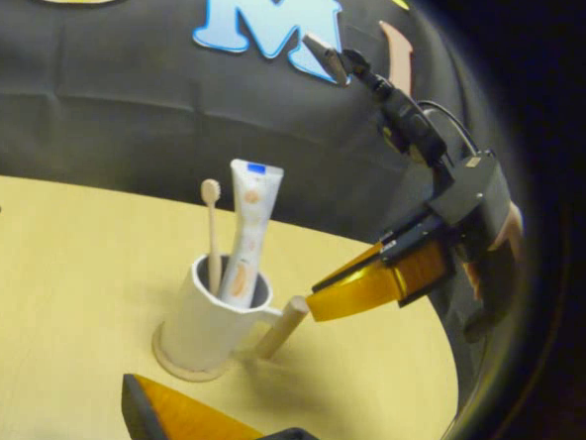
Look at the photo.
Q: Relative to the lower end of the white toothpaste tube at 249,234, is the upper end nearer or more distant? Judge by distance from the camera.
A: Nearer
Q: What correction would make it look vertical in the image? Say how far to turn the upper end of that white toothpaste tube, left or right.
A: Turn it 10° left
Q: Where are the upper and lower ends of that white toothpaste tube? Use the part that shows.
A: 257,161 and 232,306
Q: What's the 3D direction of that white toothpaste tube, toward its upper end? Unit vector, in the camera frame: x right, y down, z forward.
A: x=0.17, y=-0.98, z=-0.10
